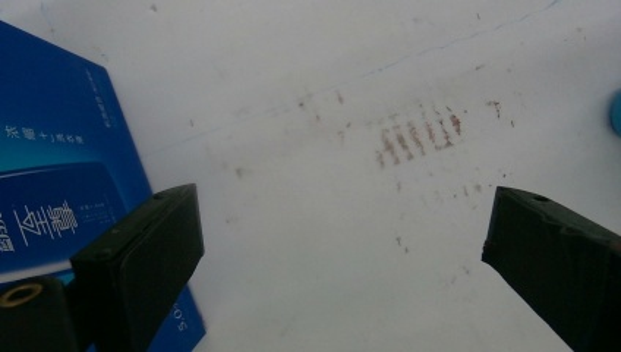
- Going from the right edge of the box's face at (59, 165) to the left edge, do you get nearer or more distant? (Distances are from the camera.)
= nearer
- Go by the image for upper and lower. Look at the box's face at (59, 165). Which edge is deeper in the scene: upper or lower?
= upper
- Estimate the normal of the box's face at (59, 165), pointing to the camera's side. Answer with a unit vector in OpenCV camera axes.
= x=0.94, y=-0.33, z=-0.07
